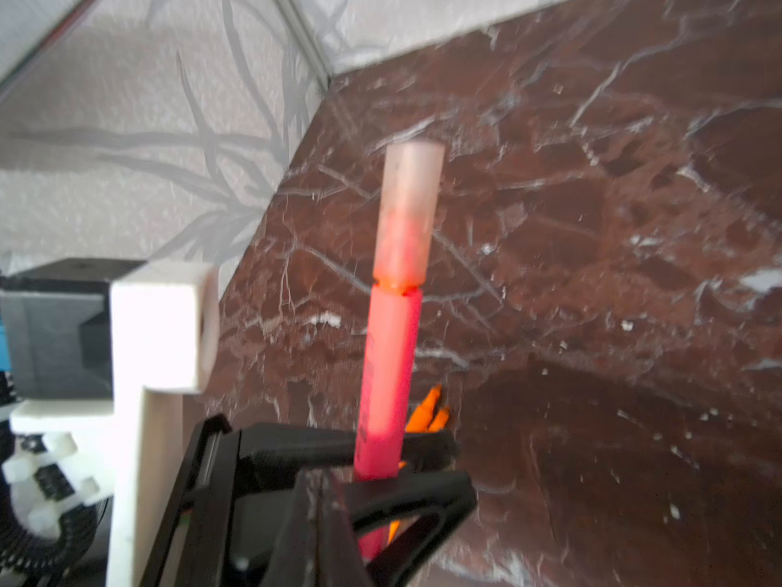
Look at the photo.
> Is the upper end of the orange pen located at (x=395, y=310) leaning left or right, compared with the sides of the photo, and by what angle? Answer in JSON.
{"direction": "right", "degrees": 8}
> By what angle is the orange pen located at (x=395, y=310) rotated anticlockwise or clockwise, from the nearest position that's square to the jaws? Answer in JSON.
{"direction": "clockwise", "degrees": 5}
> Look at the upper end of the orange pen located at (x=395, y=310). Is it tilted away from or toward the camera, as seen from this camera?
Toward.
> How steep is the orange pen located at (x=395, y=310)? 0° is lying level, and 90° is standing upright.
34 deg.
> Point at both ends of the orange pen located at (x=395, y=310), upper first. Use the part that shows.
(x=418, y=140) and (x=371, y=482)
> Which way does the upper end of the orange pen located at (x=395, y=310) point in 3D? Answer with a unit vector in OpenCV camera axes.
x=0.14, y=-0.97, z=-0.20
